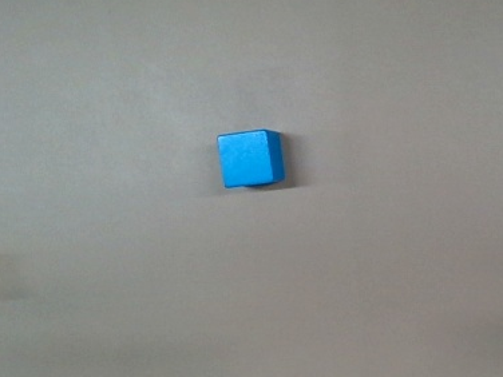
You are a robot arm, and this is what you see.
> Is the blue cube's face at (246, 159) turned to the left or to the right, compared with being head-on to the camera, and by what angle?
16 deg left.
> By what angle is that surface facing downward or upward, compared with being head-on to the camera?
4 deg down.
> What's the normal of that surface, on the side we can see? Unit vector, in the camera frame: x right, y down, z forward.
(-0.27, 0.12, -0.96)
